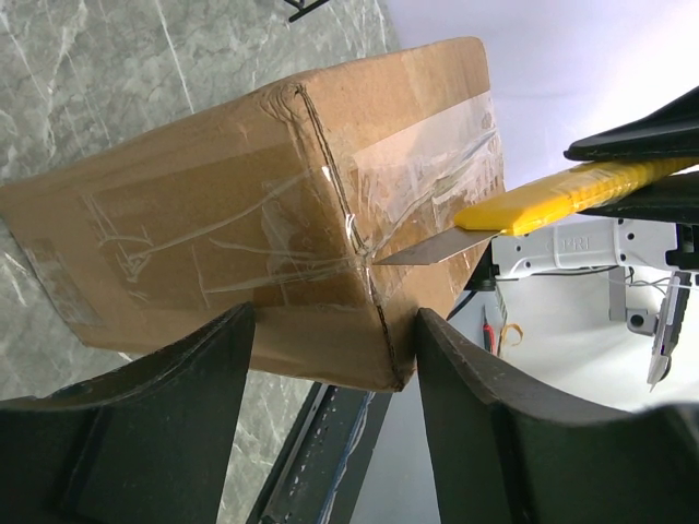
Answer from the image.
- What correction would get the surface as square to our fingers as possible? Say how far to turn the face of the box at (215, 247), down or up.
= turn it down by 17 deg
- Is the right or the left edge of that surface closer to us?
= the right edge
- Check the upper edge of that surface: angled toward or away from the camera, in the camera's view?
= toward the camera
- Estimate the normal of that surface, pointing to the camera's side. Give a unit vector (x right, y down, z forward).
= [-0.47, 0.48, -0.74]
